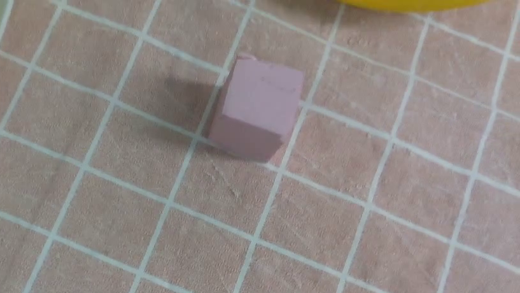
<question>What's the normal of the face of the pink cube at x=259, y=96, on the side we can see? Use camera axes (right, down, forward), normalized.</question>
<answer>x=0.26, y=-0.38, z=-0.89</answer>
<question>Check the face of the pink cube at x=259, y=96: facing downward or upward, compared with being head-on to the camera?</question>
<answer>Up.</answer>
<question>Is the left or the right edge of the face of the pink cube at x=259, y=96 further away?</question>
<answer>Right.</answer>
